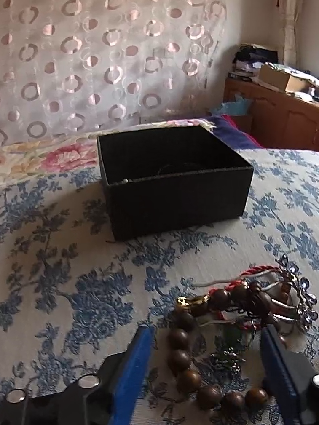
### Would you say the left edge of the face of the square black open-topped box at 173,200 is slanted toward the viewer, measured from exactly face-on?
yes

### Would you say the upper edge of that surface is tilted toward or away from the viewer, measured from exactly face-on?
toward

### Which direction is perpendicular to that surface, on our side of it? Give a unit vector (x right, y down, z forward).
[0.28, 0.57, -0.77]

